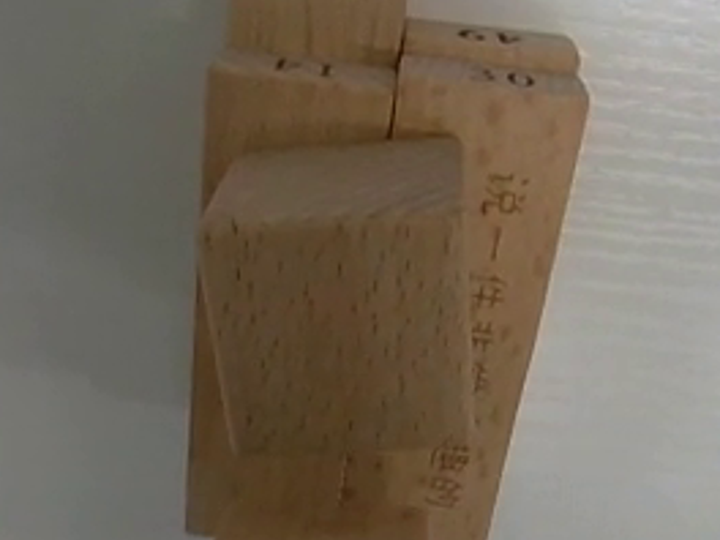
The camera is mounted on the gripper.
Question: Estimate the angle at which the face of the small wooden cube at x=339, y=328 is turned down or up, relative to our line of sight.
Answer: Down by 21 degrees

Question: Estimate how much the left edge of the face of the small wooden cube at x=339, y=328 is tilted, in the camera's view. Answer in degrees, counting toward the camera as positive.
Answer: -3

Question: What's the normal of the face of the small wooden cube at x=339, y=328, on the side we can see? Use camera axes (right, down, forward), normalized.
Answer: (-0.03, 0.31, -0.95)

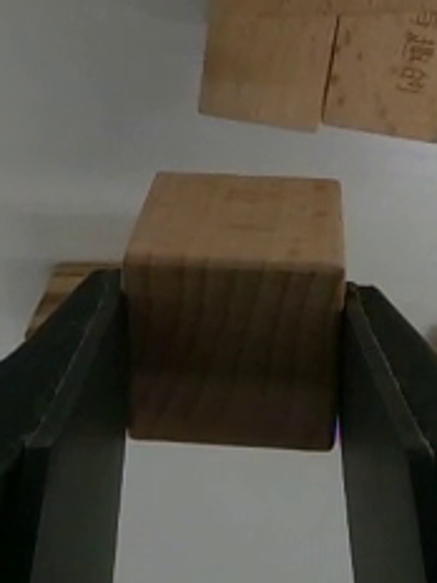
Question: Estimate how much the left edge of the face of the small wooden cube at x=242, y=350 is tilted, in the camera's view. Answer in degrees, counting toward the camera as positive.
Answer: -8

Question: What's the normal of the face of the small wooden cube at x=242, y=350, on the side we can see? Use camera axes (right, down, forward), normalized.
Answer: (-0.14, 0.46, -0.88)

